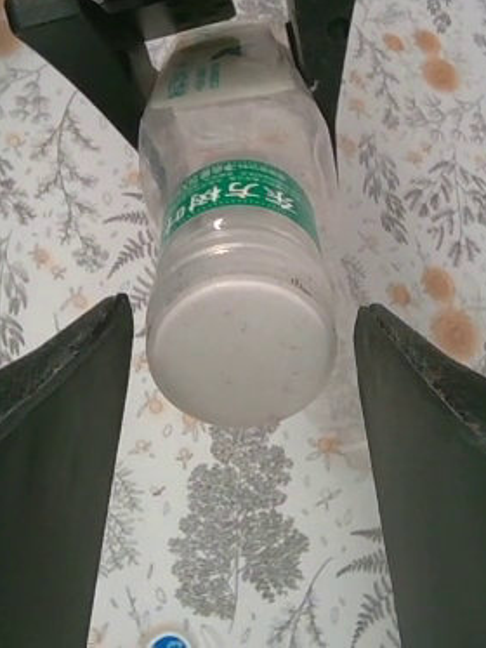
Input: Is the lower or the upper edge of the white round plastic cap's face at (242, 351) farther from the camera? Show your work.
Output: Normal (right, down, forward): x=0.03, y=0.56, z=-0.83
Result: lower
